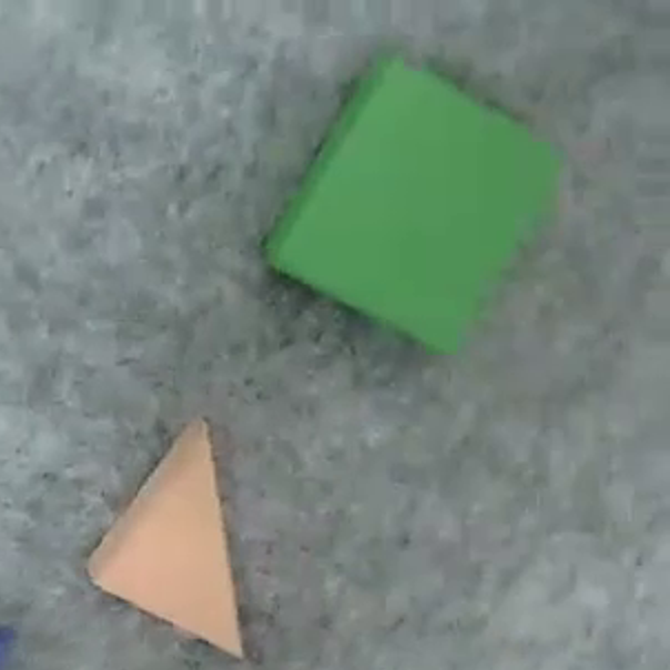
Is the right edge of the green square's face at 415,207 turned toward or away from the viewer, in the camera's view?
away
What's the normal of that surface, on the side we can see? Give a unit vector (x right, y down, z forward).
x=0.37, y=0.16, z=-0.92
